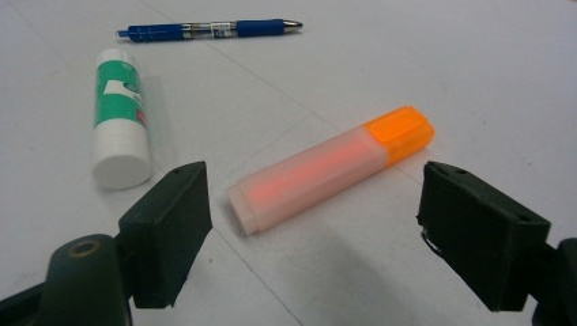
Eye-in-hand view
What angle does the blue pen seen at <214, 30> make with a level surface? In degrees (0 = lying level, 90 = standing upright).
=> 0°
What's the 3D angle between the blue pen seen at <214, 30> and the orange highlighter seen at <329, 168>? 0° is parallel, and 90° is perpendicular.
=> 23°
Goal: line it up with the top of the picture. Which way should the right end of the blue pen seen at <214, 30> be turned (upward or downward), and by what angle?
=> turn it downward by 3°
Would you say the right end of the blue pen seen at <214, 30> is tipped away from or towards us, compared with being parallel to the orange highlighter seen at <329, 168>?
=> towards us
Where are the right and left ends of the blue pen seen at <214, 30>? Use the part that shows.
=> <301, 26> and <117, 35>
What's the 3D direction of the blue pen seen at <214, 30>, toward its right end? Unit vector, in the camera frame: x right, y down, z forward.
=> (0.99, -0.08, 0.08)
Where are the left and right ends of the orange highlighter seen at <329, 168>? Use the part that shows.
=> <236, 213> and <428, 119>
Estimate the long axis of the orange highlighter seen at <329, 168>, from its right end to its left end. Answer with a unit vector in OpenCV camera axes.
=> (-0.87, 0.40, -0.28)
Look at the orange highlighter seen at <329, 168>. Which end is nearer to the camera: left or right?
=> the left end
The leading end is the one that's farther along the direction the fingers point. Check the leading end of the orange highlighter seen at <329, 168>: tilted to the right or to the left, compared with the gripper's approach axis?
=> to the right
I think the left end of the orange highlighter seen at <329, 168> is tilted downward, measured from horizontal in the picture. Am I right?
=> yes
